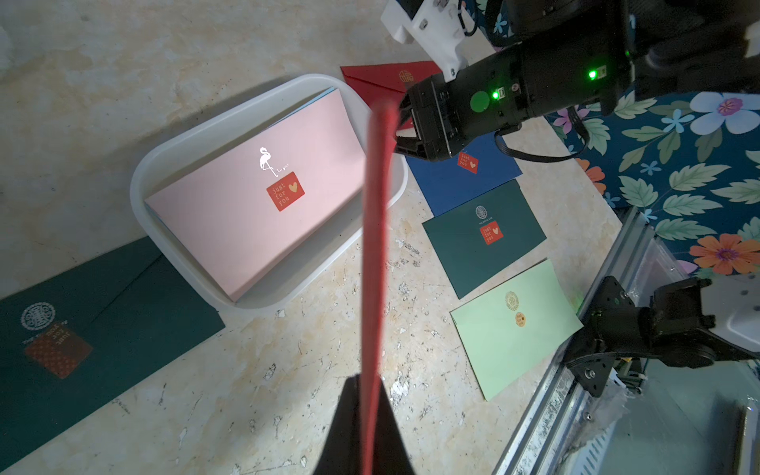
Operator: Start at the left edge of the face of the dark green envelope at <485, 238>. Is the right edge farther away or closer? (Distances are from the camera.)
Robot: Farther away
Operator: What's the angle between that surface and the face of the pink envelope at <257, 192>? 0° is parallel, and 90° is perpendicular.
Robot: 31°
